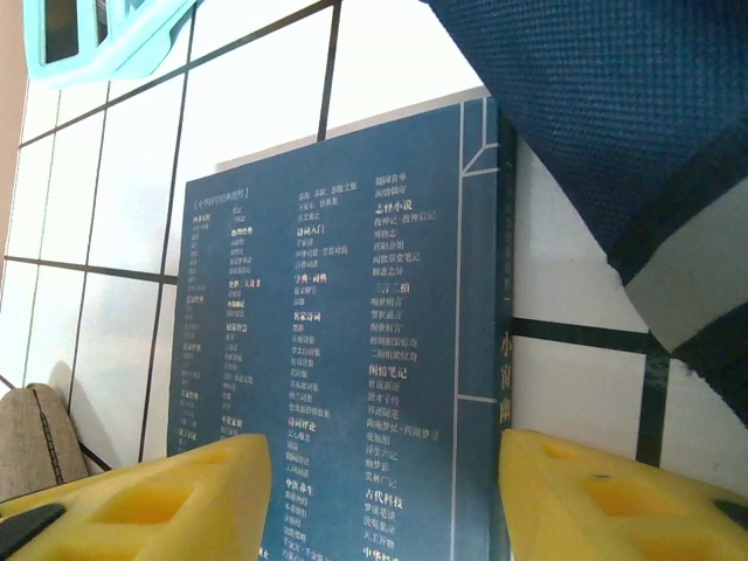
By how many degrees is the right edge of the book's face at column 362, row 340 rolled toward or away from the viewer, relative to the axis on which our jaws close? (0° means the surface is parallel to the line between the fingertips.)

37 degrees toward

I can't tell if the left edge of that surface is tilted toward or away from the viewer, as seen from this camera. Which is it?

Away

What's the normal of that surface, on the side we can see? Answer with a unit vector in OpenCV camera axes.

[-0.61, -0.09, -0.78]

